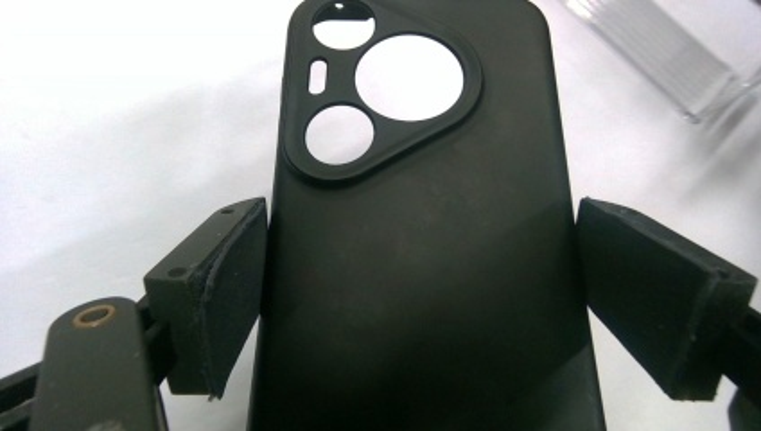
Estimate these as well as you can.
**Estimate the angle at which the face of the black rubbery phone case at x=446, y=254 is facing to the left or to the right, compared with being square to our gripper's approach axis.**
0 degrees

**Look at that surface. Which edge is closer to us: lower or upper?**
Lower

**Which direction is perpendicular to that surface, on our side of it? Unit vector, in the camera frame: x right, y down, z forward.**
[0.01, -0.32, -0.95]

